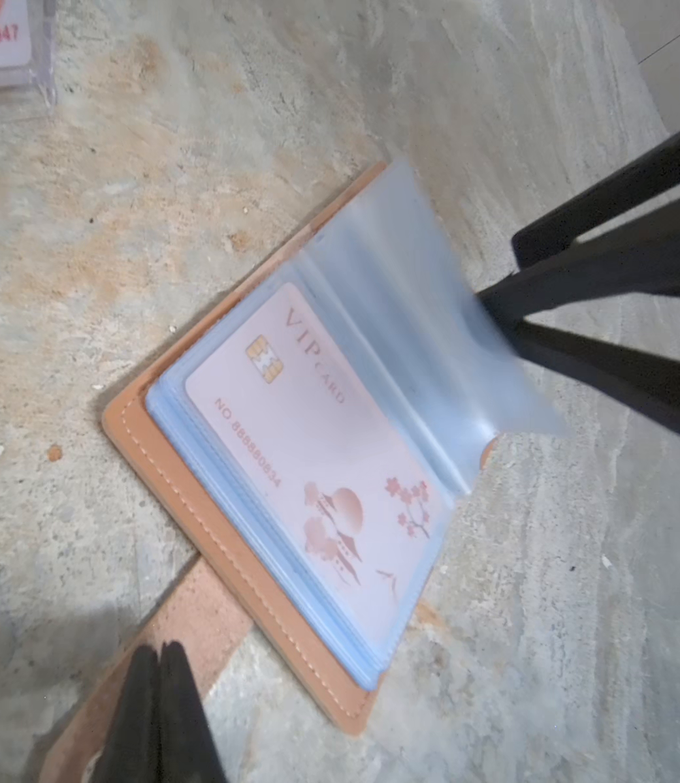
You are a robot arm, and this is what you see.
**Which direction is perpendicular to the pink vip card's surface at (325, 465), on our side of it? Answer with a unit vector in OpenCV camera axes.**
[0.72, -0.25, -0.65]

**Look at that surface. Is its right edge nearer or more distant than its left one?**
More distant

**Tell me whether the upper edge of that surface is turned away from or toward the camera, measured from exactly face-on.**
Away from the camera

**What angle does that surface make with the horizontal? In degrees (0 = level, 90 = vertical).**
0 deg

